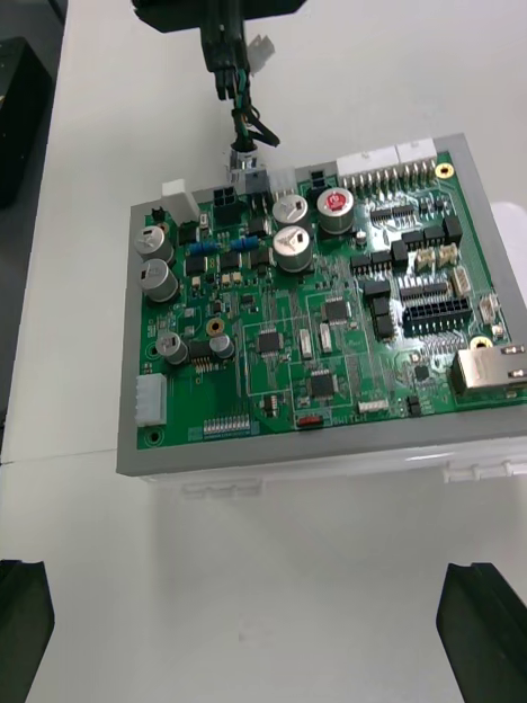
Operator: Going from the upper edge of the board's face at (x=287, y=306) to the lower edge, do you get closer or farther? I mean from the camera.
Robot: Closer
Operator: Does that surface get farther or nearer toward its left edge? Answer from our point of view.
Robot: Farther
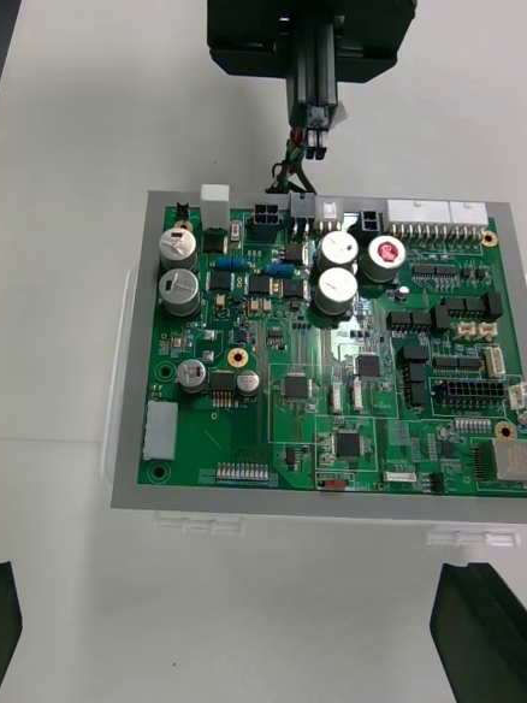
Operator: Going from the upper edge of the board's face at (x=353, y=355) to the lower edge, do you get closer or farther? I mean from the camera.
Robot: Closer
